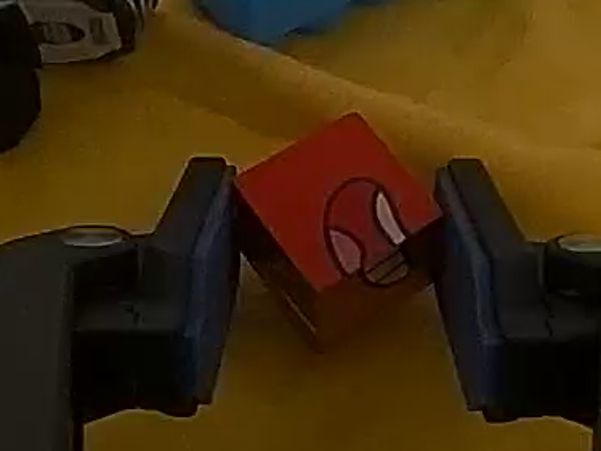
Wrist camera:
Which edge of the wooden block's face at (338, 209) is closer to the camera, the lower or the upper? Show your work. Normal (right, down, forward): (0.09, -0.38, -0.92)
Result: Lower
